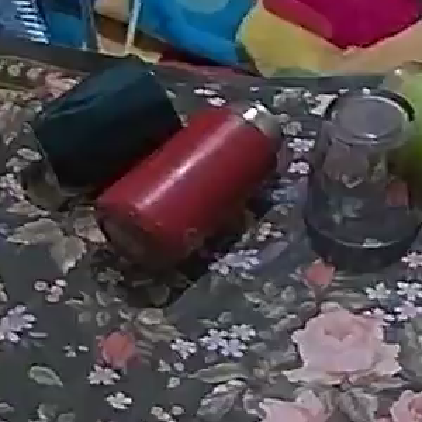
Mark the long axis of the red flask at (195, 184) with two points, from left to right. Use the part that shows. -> (117, 252) and (272, 113)
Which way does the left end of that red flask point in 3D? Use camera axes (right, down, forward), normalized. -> x=-0.62, y=0.64, z=-0.45
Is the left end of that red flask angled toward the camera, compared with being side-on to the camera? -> yep
